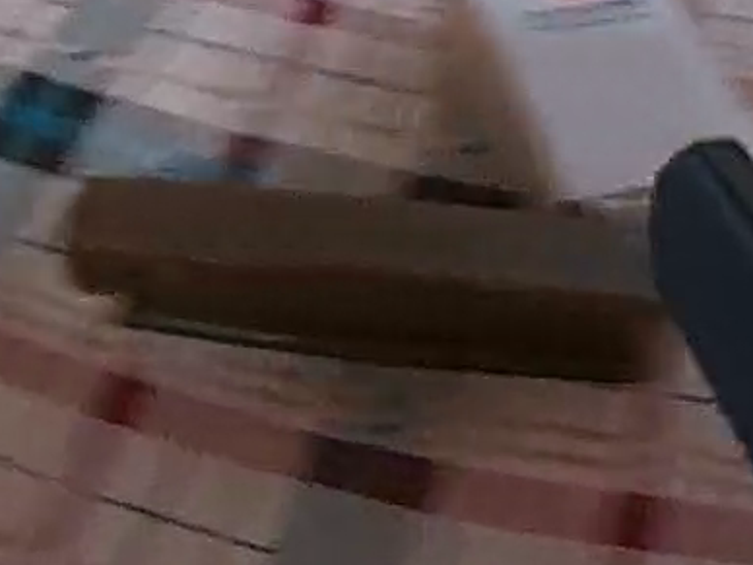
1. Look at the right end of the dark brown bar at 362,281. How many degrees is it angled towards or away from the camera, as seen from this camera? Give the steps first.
Ends: right 660,305; left 65,237
Axis, left to right (right, down, forward): x=0.99, y=0.13, z=-0.04
Result: 3° towards the camera.
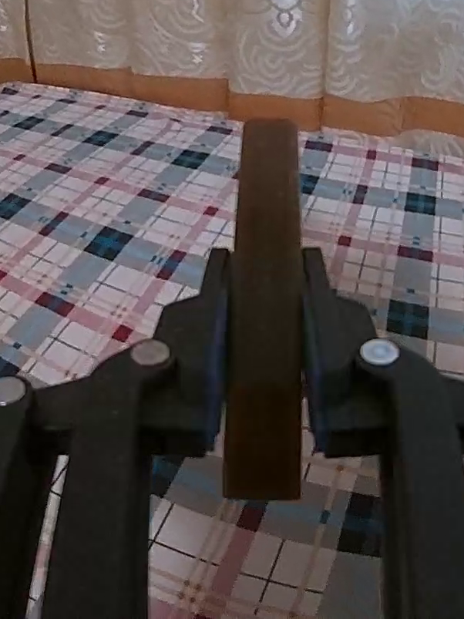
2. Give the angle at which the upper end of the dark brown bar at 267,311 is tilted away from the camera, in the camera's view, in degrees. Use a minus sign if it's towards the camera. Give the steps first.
Ends: upper 273,119; lower 259,499
Axis, lower to upper (right, down, forward): x=0.07, y=-0.96, z=0.29
Result: 20
